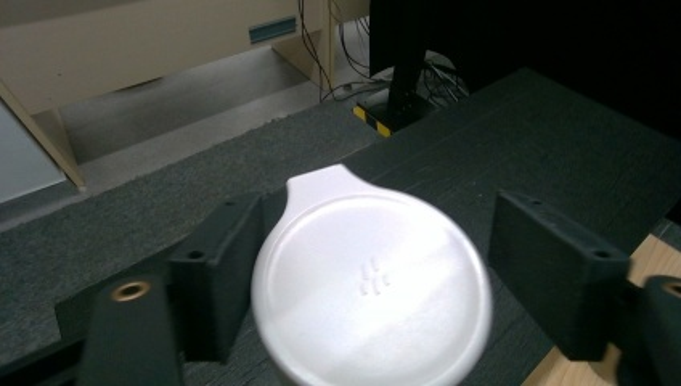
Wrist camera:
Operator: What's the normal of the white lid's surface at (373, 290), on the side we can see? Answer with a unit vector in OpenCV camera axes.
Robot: (-0.02, -0.55, -0.83)
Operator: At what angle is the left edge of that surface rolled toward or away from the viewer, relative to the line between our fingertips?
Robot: 1 deg away
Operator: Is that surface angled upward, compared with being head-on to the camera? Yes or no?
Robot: yes
